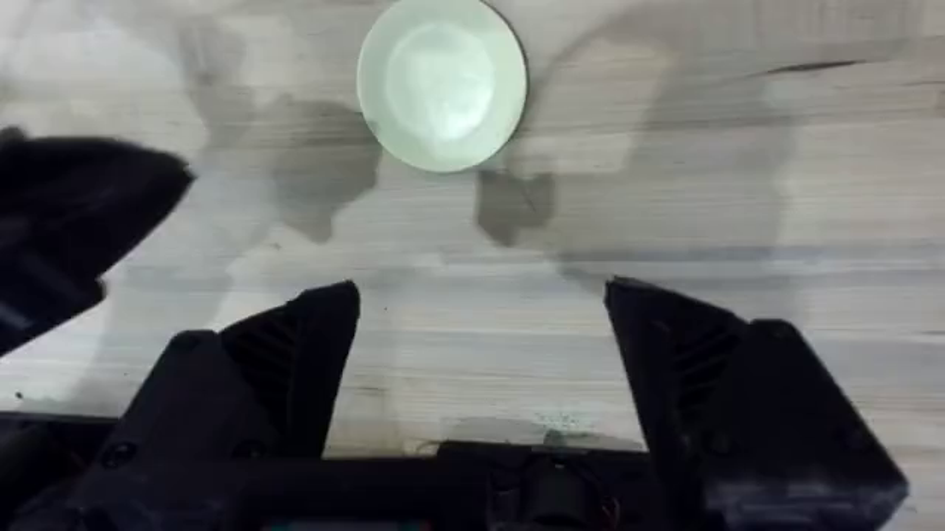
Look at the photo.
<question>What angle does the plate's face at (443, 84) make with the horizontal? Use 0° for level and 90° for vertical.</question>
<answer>1 degree</answer>
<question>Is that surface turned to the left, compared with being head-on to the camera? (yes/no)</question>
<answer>yes</answer>
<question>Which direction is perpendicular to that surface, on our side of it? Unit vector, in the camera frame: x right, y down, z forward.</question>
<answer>(-0.21, 0.30, -0.93)</answer>
